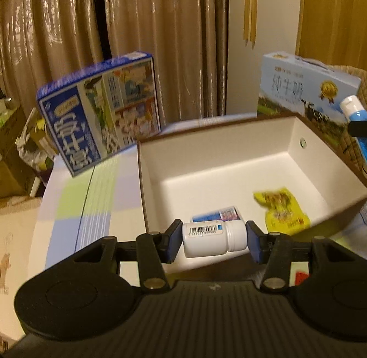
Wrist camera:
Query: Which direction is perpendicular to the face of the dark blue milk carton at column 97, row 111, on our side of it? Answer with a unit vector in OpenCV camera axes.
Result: [0.59, 0.56, -0.59]
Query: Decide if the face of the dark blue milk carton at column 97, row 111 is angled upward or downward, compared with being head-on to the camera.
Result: Downward
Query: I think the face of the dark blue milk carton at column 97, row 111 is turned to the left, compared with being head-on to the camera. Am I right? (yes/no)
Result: No
